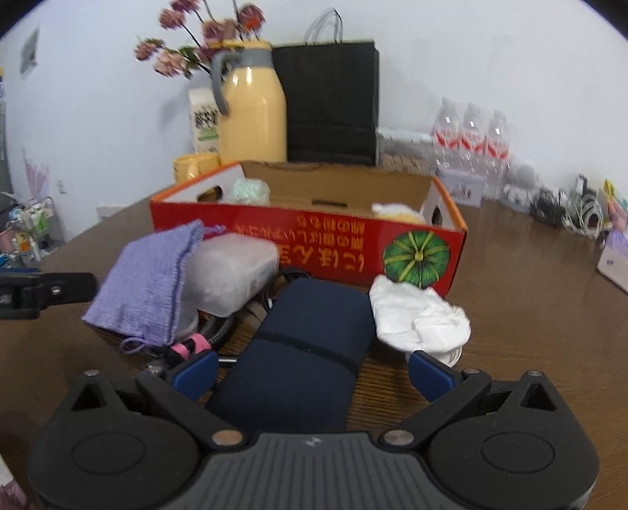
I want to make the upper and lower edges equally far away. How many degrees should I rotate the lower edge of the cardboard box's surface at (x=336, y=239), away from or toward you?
Turn it 27° toward me

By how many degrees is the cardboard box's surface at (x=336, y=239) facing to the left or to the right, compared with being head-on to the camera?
12° to the left

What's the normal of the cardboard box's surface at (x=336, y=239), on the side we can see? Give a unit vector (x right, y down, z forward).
(-0.25, 0.49, -0.84)

